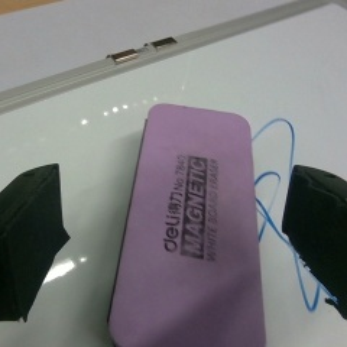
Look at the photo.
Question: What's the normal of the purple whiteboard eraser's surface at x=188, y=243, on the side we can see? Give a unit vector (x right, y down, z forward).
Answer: x=0.14, y=-0.57, z=-0.81

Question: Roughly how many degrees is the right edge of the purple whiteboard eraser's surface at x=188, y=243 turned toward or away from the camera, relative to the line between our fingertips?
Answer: away from the camera by 4 deg

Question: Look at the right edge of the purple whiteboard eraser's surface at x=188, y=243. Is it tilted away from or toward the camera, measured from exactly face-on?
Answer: away from the camera

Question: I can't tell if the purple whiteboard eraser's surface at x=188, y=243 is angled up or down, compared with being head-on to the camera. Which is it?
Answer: up

